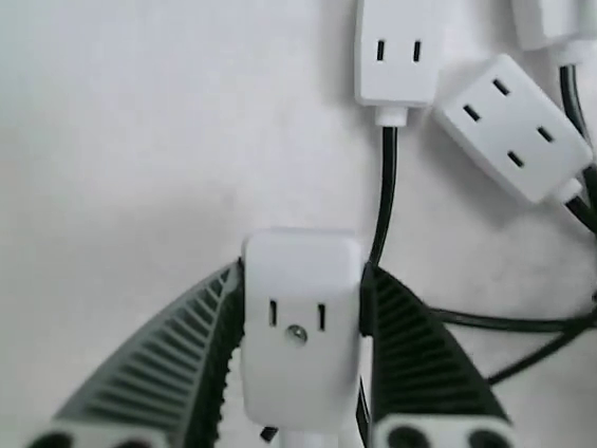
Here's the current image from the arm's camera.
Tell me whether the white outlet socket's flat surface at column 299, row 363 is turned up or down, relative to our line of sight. Down.
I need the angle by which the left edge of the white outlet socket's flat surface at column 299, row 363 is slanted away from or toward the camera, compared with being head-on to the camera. 8 degrees away.
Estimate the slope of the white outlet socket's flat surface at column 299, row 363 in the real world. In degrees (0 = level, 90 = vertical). 4 degrees.
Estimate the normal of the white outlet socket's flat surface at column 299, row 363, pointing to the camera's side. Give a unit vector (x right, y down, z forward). [-0.11, 0.29, -0.95]
